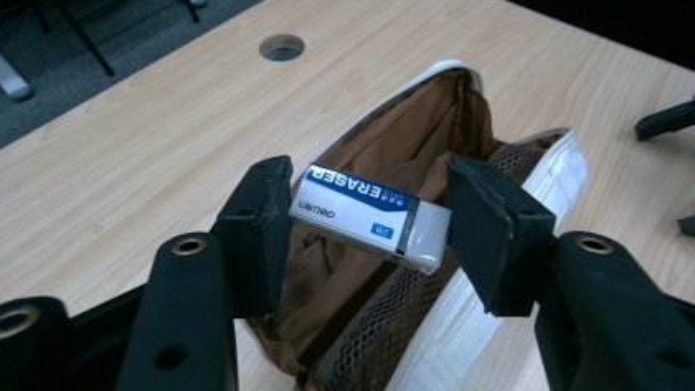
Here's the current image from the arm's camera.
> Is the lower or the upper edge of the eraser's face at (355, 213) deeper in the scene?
upper
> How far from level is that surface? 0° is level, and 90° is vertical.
13 degrees
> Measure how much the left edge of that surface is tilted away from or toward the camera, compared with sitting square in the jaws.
0 degrees
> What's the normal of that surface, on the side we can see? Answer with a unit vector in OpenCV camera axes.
x=0.00, y=-0.34, z=-0.94
